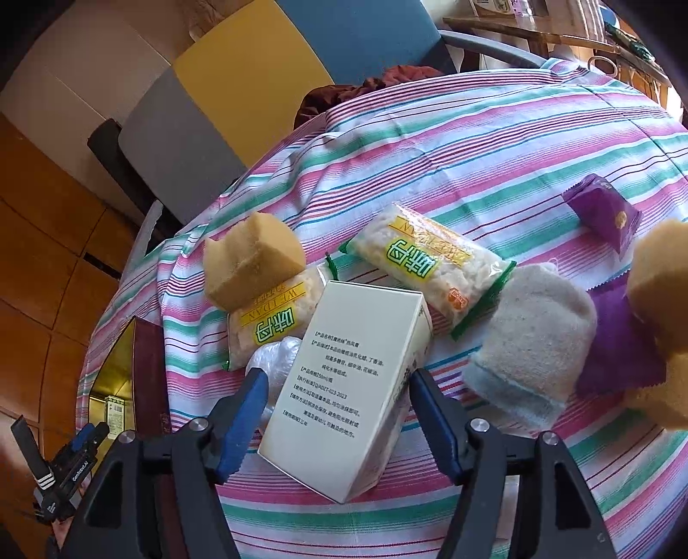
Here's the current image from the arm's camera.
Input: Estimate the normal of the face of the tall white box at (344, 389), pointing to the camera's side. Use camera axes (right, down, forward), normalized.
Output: [-0.42, -0.52, -0.75]
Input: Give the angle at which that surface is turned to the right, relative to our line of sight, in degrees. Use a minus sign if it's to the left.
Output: -25
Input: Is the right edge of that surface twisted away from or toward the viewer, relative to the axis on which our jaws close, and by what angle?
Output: Toward the viewer by 26 degrees
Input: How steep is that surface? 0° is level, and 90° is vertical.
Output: 3 degrees
